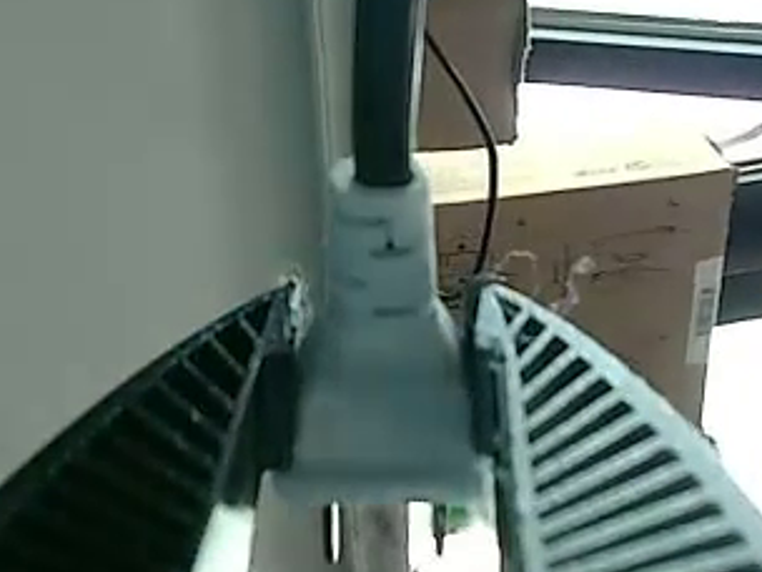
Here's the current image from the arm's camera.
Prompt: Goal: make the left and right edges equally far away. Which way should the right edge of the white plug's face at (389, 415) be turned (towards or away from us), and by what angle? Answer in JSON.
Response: {"turn": "away", "degrees": 1}

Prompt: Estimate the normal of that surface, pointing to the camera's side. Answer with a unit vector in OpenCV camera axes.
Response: x=-0.03, y=-0.18, z=-0.98

